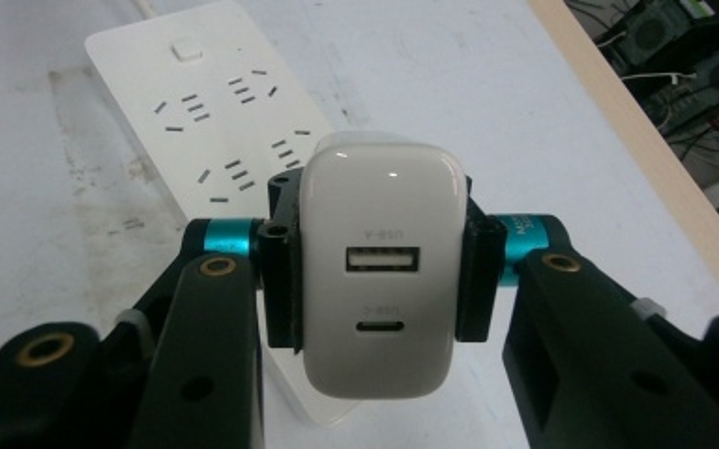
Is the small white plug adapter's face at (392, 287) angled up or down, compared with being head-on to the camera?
down
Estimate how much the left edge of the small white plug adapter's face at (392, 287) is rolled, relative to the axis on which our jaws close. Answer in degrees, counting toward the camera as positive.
-1
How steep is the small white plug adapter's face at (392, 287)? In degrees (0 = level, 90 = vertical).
39 degrees
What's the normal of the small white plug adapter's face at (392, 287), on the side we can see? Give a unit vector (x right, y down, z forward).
(0.06, 0.24, -0.97)
